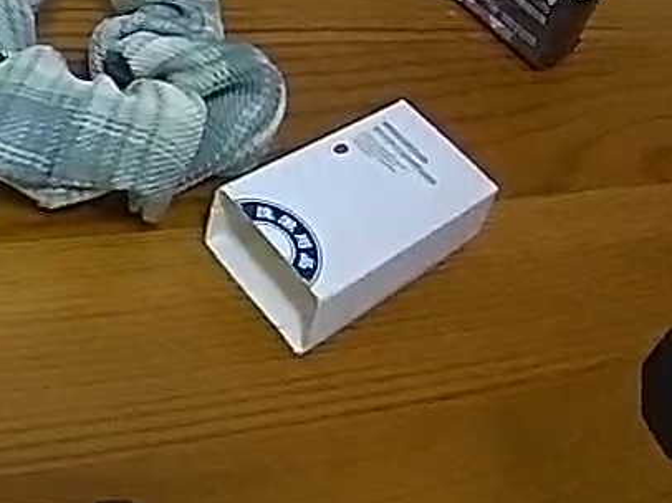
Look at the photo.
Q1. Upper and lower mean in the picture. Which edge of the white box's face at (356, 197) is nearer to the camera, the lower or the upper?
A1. Lower.

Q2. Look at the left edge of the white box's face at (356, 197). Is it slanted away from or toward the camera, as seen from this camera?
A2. Toward.

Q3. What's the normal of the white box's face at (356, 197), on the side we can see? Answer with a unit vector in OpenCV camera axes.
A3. x=0.35, y=-0.62, z=-0.70

